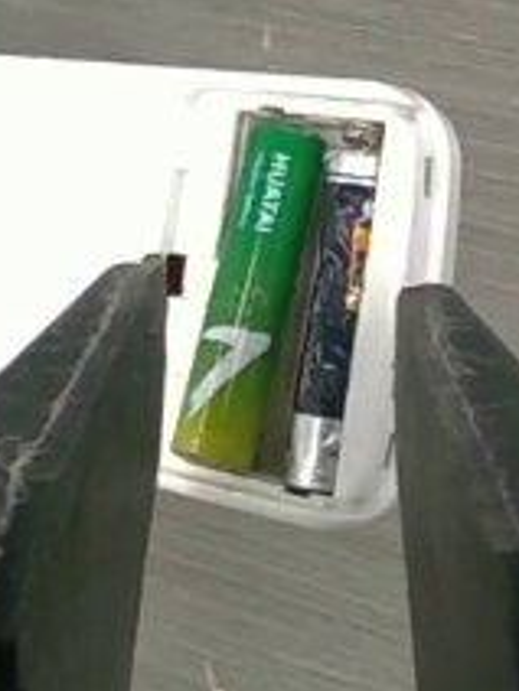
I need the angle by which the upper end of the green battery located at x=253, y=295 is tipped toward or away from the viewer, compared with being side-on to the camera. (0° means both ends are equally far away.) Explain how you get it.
Ends: upper x=293, y=126; lower x=213, y=467
Axis, lower to upper (right, down, forward): [0.23, -0.97, -0.04]
Result: 1° toward
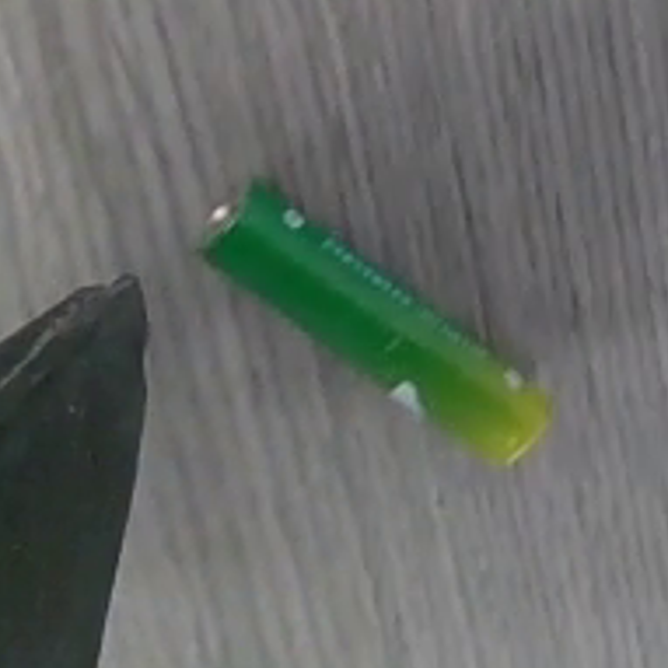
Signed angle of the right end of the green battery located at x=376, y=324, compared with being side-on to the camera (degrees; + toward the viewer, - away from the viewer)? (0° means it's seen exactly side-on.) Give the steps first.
Ends: right x=536, y=441; left x=217, y=207
Axis, left to right (right, down, forward): [0.79, 0.57, 0.22]
Result: -14
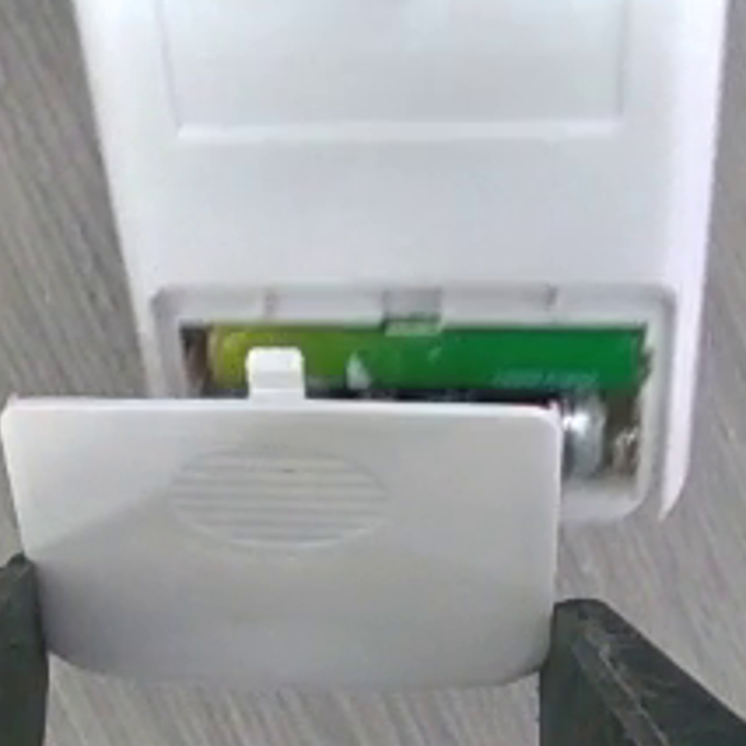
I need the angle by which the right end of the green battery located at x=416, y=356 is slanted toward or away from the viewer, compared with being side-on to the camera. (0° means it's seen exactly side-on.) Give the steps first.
Ends: right x=646, y=370; left x=190, y=342
Axis, left to right (right, down, forward): [1.00, 0.06, 0.02]
Result: 3° away
